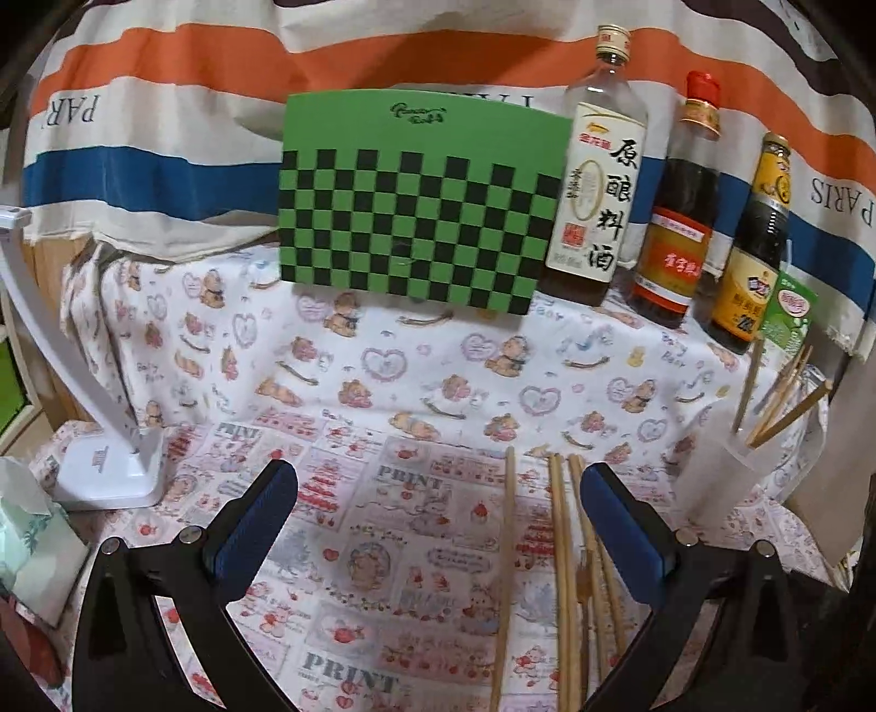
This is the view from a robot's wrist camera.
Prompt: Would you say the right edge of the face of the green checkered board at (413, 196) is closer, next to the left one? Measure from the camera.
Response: Yep.

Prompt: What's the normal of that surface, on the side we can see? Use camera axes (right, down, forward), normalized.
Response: [-0.09, 0.53, -0.85]

